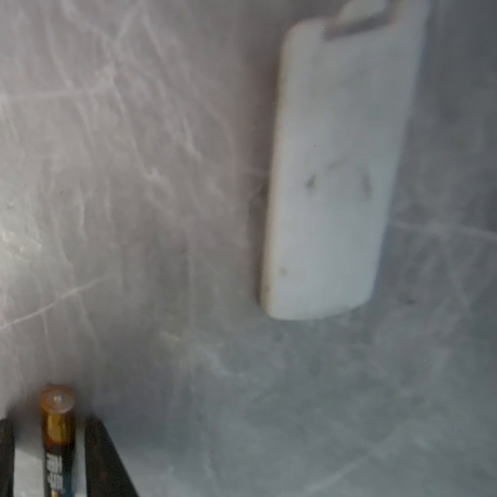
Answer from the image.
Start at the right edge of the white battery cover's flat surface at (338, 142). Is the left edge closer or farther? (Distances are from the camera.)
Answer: closer
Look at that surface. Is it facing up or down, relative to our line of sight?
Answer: down
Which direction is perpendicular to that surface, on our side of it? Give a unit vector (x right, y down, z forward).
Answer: [0.51, 0.34, -0.79]
